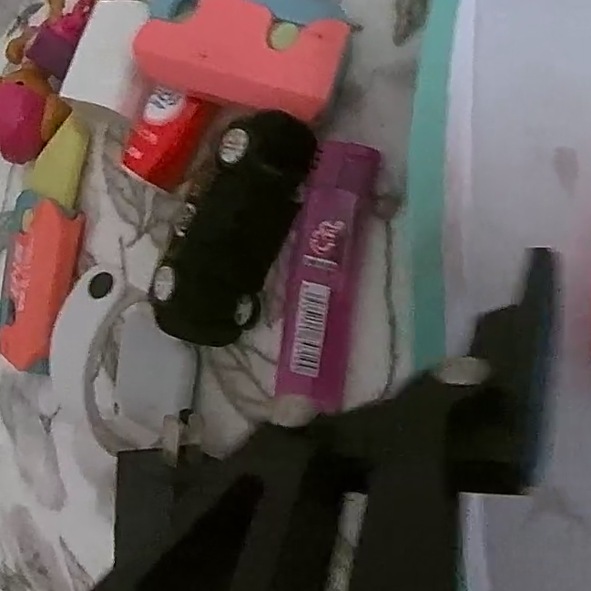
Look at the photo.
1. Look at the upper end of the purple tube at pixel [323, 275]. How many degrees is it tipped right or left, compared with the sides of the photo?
right by 9 deg
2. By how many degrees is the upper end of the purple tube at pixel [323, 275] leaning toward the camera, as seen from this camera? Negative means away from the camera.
1
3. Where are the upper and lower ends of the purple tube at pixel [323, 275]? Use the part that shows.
[349, 142] and [306, 409]
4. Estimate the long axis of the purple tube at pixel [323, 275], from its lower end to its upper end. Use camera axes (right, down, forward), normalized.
[0.19, -0.98, -0.06]
